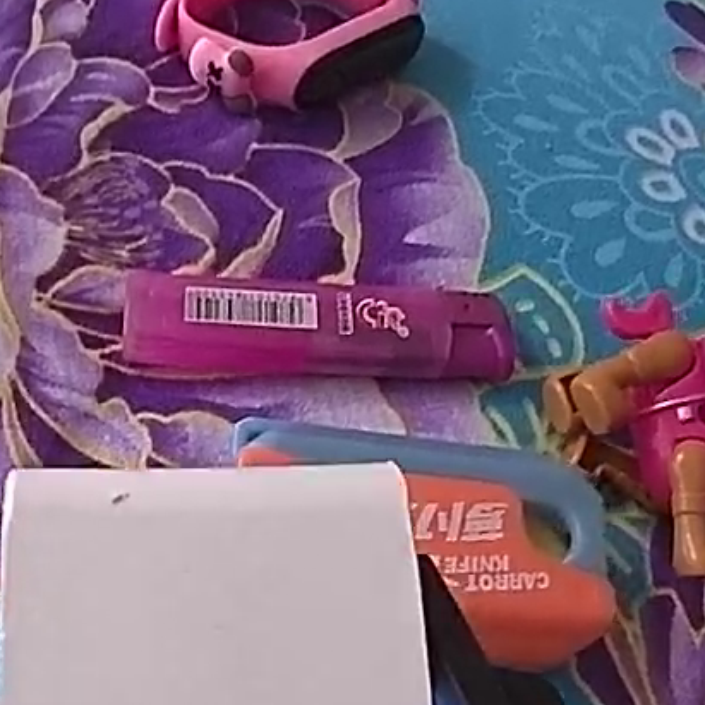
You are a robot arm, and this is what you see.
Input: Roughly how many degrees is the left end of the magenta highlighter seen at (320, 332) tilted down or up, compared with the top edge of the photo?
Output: 2 deg up.
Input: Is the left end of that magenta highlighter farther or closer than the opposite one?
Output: Closer.
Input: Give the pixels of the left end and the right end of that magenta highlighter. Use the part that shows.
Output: (122, 326) and (518, 337)
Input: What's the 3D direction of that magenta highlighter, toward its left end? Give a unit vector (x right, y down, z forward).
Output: [-0.98, -0.03, -0.22]
